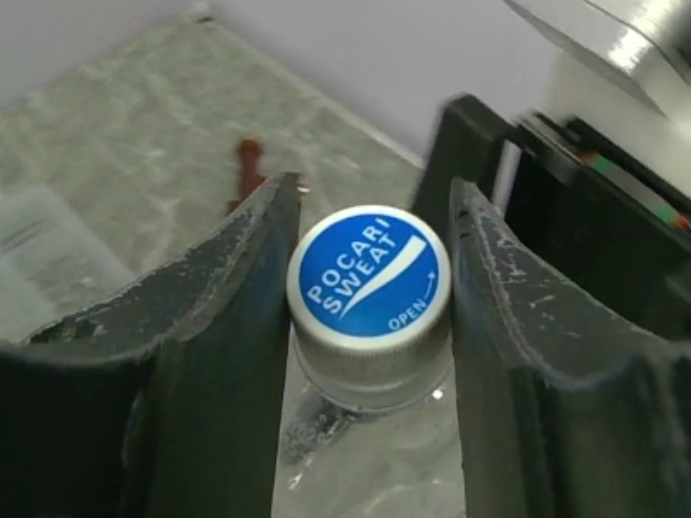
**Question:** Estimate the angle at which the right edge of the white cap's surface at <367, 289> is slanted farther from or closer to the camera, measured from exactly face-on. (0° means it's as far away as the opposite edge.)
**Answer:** 5° closer to the camera

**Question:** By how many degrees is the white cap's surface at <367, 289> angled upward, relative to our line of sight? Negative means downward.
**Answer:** 27

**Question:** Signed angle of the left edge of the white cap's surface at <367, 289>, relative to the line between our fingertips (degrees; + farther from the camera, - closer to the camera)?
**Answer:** 2

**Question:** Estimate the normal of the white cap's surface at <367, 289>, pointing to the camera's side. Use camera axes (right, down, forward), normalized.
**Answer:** x=-0.10, y=-0.48, z=-0.87

